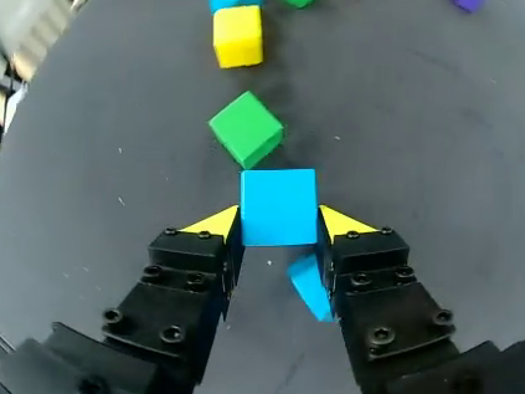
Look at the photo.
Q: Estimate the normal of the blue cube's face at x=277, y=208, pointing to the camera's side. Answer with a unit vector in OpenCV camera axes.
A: x=-0.03, y=-0.14, z=-0.99
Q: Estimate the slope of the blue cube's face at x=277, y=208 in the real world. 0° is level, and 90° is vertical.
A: 4 degrees
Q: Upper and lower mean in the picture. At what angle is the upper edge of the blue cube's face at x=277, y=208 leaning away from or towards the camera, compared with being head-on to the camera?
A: 6 degrees away
